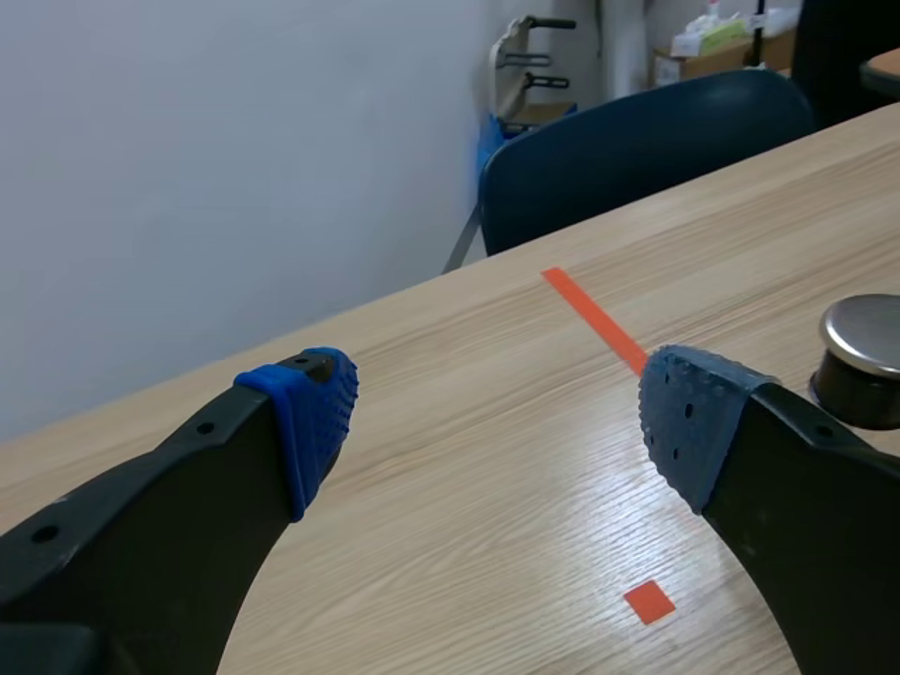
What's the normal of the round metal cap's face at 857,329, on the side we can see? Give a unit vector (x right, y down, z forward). (-0.19, -0.73, -0.66)
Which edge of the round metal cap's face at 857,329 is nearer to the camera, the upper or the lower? the lower edge
